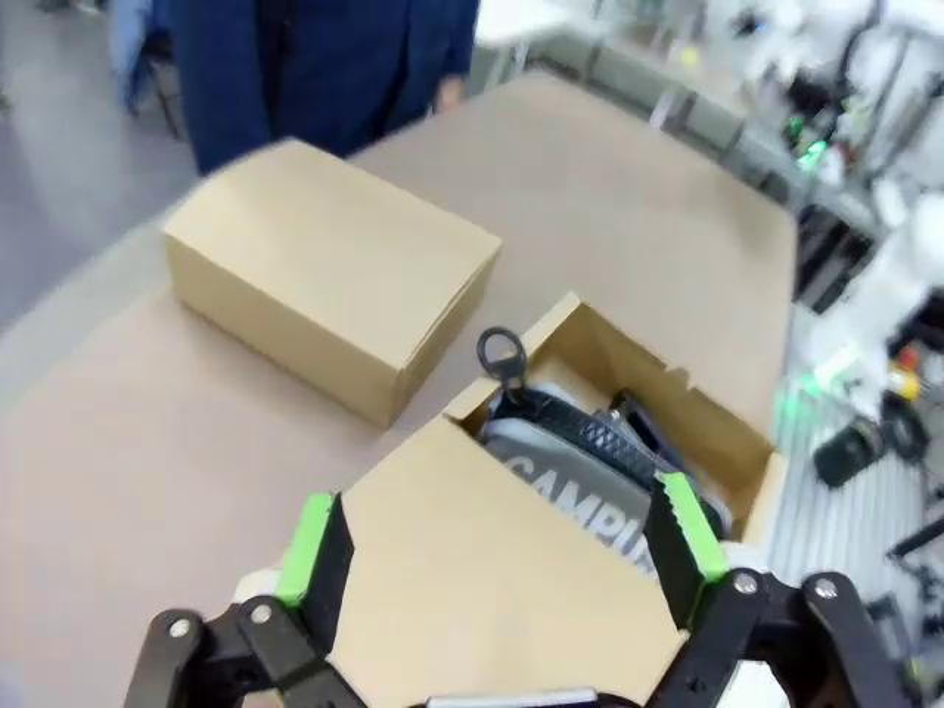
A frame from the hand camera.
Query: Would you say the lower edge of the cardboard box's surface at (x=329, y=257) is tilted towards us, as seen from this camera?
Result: yep
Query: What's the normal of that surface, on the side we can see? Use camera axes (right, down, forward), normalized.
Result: x=0.22, y=-0.58, z=-0.78
